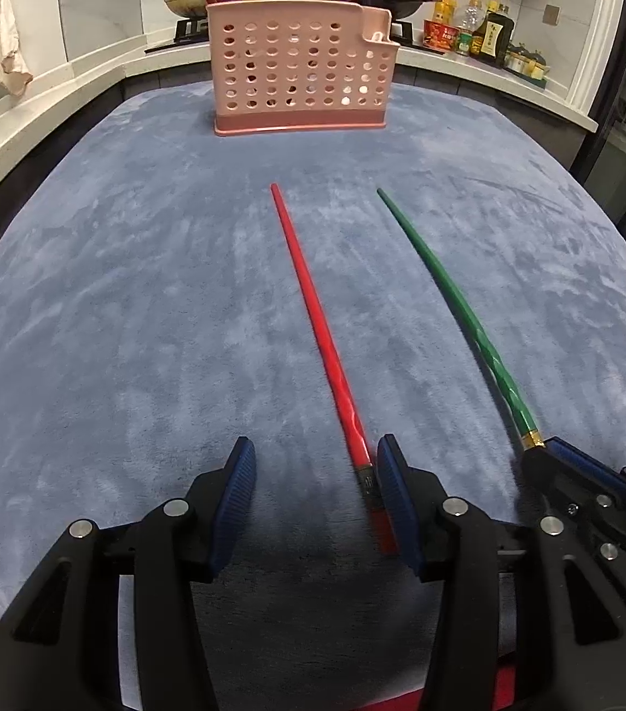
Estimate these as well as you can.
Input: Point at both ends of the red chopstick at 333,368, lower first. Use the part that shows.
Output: 389,554 and 273,183
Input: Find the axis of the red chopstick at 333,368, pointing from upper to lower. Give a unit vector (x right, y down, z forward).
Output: [0.25, 0.85, -0.46]
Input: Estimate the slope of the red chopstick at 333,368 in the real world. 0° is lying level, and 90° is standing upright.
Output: 0 degrees
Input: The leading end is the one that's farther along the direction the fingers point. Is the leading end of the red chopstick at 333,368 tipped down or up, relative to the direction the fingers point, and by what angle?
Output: Up by 46 degrees
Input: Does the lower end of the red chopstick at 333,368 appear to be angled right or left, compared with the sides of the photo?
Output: Right
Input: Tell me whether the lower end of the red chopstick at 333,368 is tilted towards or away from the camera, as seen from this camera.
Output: Towards the camera
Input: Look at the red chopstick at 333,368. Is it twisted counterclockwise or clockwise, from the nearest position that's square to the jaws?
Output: Counterclockwise
